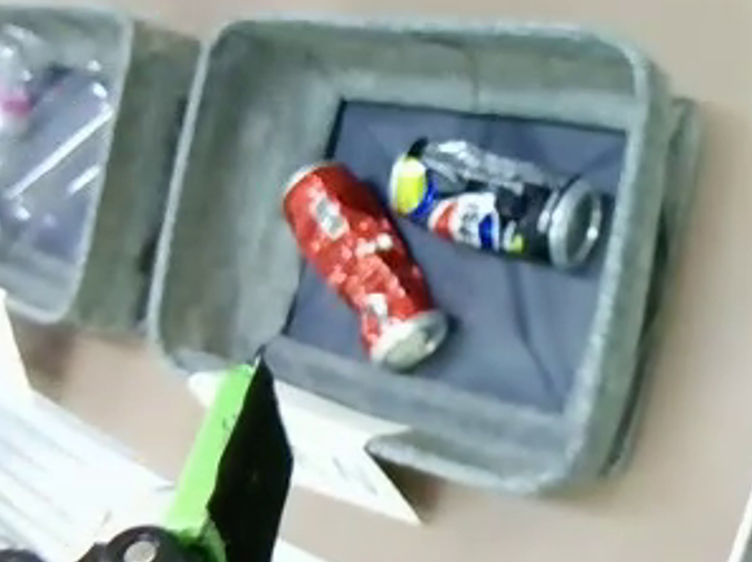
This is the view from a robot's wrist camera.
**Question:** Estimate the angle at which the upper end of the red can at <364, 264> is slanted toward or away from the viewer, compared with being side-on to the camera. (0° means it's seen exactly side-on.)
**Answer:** 28° away.

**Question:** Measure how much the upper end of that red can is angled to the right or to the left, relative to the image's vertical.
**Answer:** 32° left.

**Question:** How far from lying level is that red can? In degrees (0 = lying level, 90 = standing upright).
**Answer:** 2°.

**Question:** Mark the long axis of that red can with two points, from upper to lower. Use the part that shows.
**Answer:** <305, 168> and <425, 359>

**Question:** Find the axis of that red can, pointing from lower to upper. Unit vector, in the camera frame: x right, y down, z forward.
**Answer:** x=-0.48, y=-0.76, z=0.44

